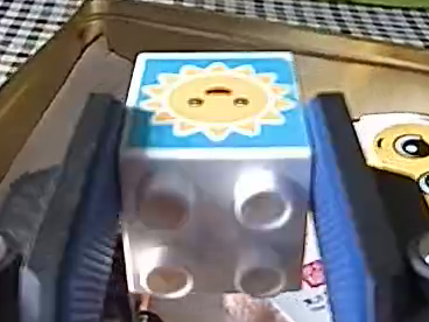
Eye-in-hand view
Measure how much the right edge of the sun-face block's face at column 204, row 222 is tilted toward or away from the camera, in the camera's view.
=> 3 degrees toward
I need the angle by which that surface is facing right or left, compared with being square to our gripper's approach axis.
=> 3 degrees left
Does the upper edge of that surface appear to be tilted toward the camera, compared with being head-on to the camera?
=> yes
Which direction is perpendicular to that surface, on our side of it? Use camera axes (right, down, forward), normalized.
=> (-0.03, 0.52, -0.85)
